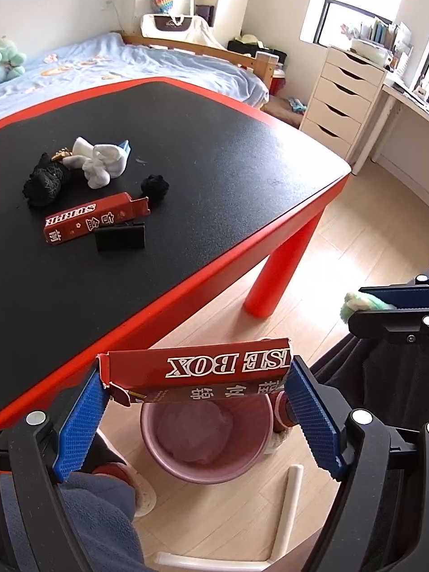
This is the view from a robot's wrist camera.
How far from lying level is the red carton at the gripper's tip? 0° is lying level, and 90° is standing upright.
5°
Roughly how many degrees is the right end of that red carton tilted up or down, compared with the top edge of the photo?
Up by 5°
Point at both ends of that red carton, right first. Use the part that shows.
(292, 362) and (98, 379)
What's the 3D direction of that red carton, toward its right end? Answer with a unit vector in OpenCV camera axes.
[0.99, -0.07, 0.14]
